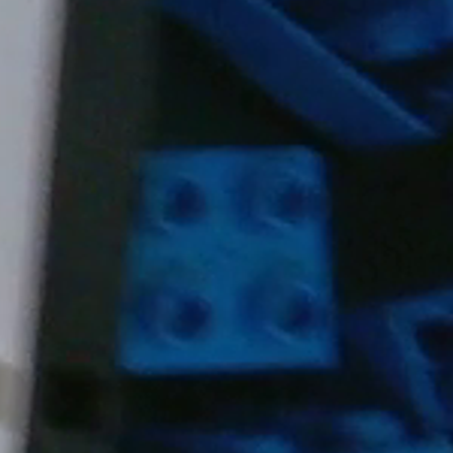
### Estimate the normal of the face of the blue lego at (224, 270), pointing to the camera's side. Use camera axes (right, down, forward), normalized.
x=0.49, y=-0.06, z=-0.87

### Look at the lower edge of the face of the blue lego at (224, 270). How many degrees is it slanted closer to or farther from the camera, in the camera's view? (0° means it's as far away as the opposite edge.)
2 deg closer

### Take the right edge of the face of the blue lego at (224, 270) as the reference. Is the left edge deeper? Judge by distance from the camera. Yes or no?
no

